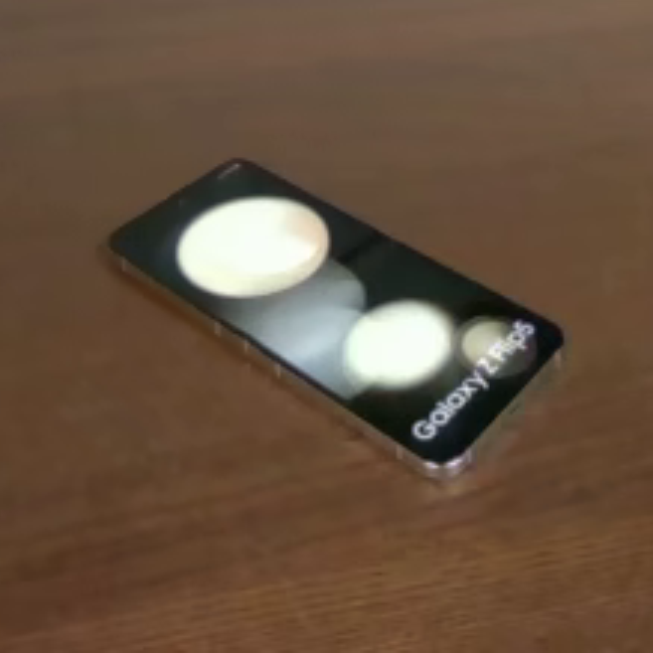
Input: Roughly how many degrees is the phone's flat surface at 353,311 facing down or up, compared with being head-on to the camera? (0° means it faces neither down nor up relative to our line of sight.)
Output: up by 45°
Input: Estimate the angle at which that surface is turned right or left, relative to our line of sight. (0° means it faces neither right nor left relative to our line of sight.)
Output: left by 5°
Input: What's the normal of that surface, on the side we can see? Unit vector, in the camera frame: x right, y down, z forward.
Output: (-0.08, -0.69, -0.72)
